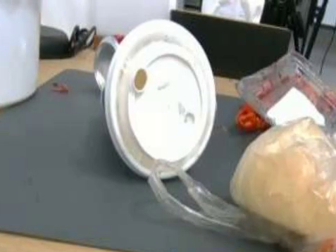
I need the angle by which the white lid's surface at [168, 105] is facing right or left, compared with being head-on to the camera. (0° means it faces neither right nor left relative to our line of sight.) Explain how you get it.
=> Normal (right, down, forward): x=0.38, y=-0.04, z=-0.93
Result: 22 degrees right
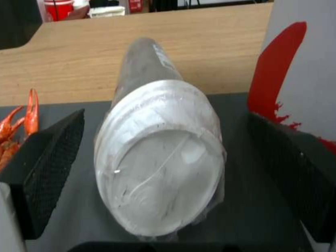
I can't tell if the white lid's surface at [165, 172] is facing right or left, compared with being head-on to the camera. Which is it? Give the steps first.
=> Normal (right, down, forward): x=0.24, y=0.52, z=-0.82
Result: right
